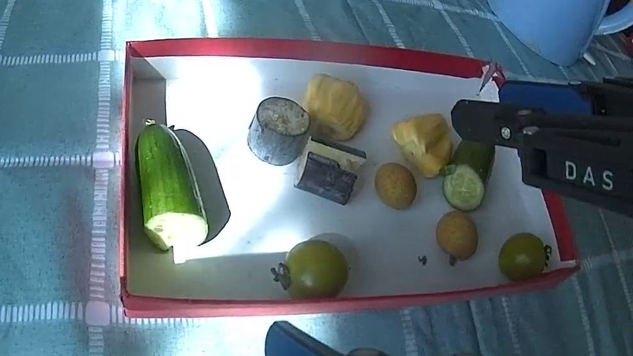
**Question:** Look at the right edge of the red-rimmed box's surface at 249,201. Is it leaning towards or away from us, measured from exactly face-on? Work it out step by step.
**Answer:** Normal (right, down, forward): [0.29, -0.56, -0.78]
Result: Away from us

